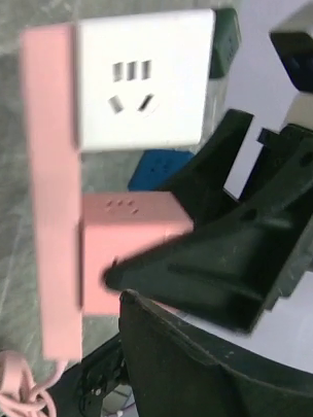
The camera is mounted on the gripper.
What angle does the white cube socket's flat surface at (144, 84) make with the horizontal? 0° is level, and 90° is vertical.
53°
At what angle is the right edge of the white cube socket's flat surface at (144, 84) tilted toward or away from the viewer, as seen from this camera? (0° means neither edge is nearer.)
away from the viewer by 8°
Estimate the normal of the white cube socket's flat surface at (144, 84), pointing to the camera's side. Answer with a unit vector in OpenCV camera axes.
x=0.16, y=0.31, z=-0.94
